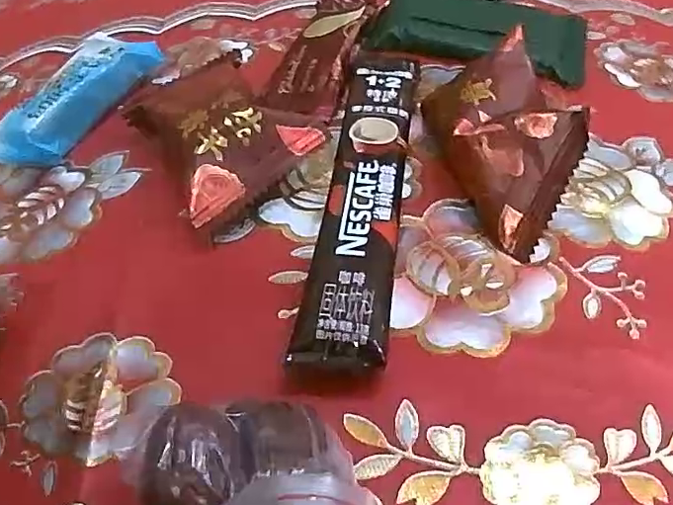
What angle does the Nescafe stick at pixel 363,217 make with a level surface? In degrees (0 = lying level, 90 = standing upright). 0°
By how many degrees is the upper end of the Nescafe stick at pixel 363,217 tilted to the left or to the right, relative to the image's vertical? right by 9°
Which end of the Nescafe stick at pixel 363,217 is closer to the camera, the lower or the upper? lower
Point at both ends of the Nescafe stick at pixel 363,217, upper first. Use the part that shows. 386,52 and 335,382
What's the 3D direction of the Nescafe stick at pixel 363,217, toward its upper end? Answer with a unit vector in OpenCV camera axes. (0.15, -0.78, 0.61)
